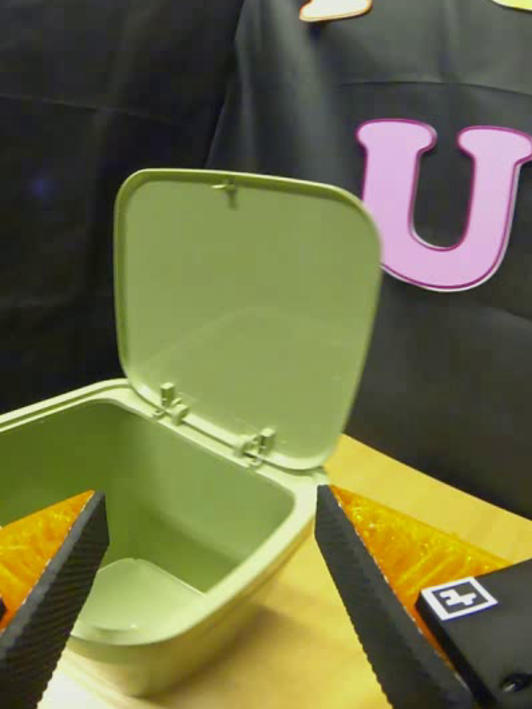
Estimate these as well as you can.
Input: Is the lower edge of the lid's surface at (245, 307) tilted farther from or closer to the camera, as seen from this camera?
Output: farther
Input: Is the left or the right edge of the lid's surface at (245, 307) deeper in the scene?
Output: left
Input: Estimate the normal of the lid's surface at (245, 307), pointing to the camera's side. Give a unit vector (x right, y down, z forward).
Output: x=-0.55, y=0.35, z=-0.76
